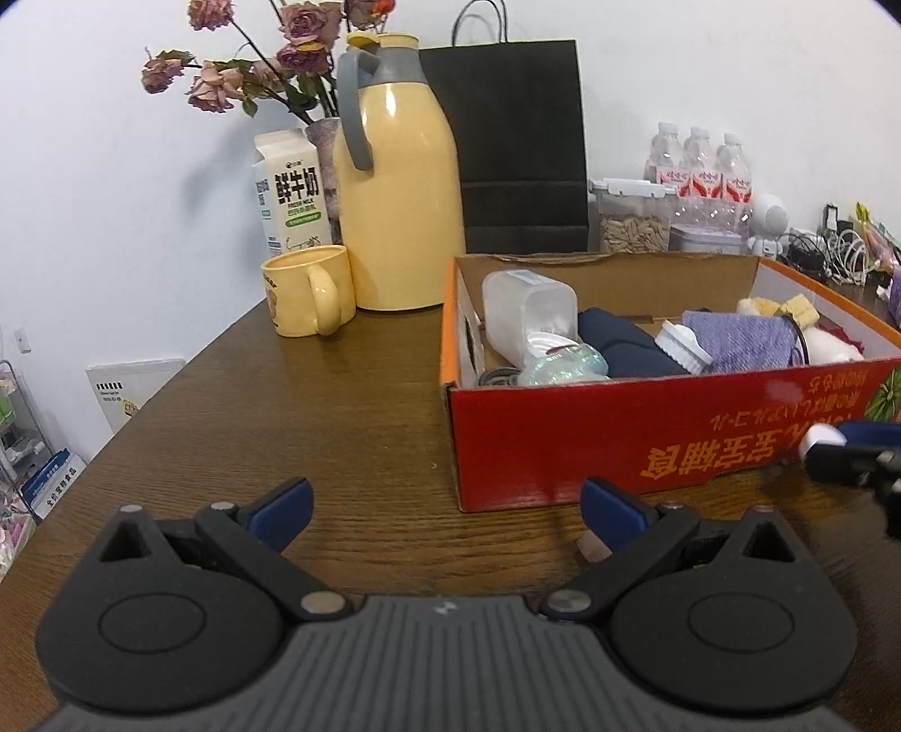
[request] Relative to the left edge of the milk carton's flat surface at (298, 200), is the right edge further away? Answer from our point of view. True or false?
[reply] true
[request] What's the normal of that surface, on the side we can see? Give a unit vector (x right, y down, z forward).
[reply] [0.63, 0.28, -0.73]
